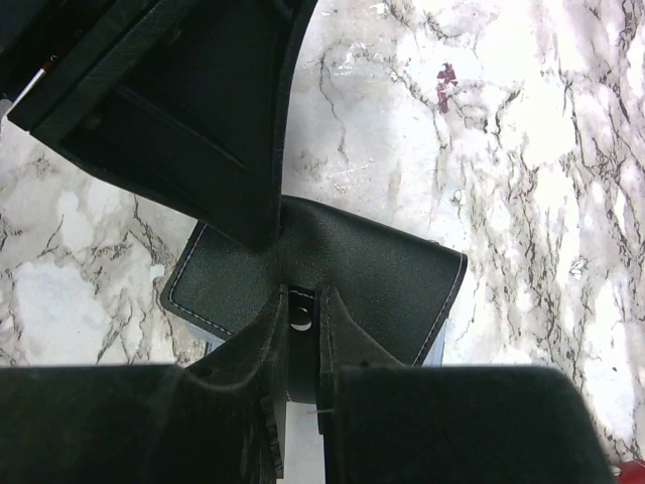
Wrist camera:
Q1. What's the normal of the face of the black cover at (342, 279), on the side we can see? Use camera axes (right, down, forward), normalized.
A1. (0.03, -0.06, -1.00)

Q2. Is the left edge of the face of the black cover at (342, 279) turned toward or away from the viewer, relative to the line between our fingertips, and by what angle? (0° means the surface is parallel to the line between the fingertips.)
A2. toward by 3°

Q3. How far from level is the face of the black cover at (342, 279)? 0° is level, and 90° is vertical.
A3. 1°

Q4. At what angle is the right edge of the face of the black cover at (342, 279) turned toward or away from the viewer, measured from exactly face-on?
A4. away by 5°

